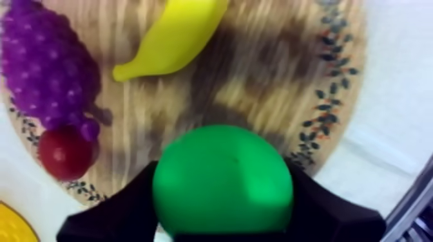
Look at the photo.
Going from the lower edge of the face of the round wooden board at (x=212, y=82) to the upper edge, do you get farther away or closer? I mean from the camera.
closer

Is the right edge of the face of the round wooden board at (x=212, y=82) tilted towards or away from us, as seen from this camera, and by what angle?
5 degrees towards

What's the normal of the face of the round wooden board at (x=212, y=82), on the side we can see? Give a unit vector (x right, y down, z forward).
x=-0.07, y=0.36, z=-0.93

